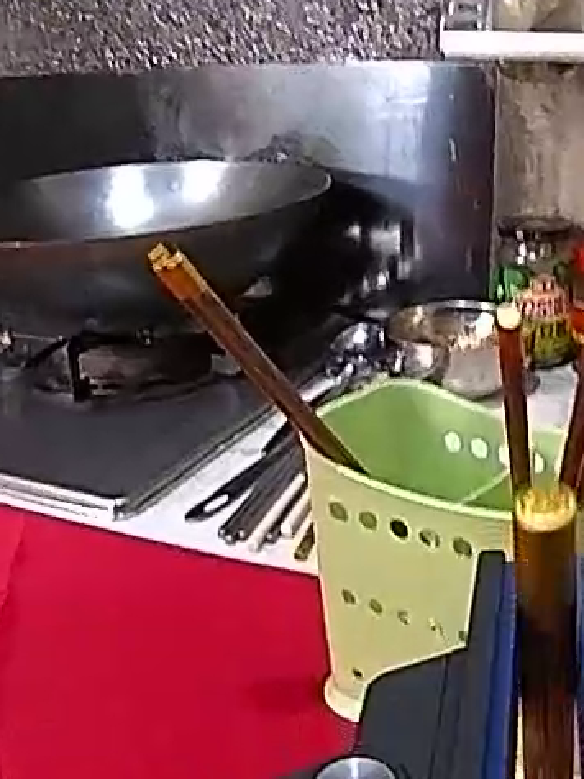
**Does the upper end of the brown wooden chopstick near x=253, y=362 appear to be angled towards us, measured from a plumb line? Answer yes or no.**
Yes.

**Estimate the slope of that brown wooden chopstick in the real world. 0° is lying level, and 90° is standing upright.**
55 degrees.

